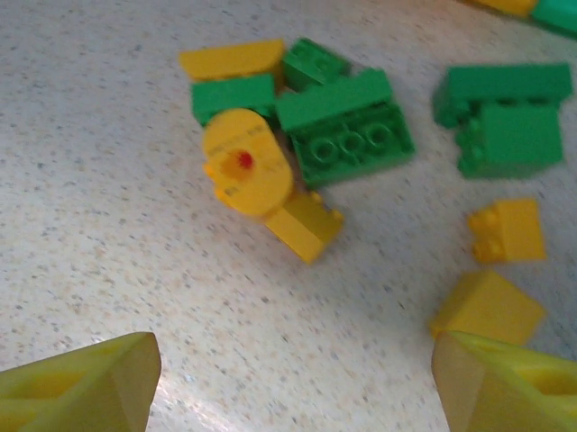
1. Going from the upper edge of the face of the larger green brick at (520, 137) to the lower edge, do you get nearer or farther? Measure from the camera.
Nearer.
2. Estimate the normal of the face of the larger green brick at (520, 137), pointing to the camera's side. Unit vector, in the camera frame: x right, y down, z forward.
(-0.08, -0.17, -0.98)
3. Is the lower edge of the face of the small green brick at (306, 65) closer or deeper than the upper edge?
Closer.
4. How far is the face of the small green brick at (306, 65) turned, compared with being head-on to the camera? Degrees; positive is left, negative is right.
3
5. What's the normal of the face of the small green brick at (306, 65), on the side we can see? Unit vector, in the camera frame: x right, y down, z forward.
(-0.09, -0.19, -0.98)
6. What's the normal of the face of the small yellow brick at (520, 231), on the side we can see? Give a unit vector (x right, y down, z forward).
(-0.09, -0.16, -0.98)
